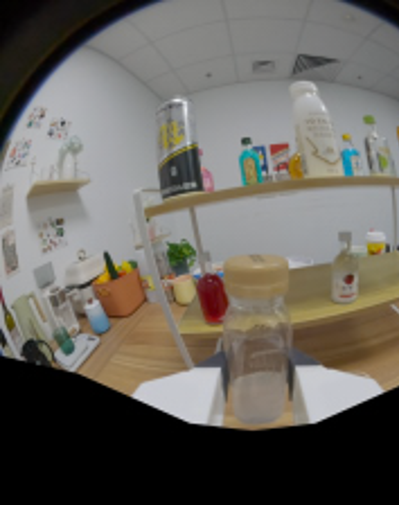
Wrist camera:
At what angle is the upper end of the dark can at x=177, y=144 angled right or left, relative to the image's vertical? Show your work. Ends: upper x=175, y=97; lower x=182, y=193
Result: 4 degrees left
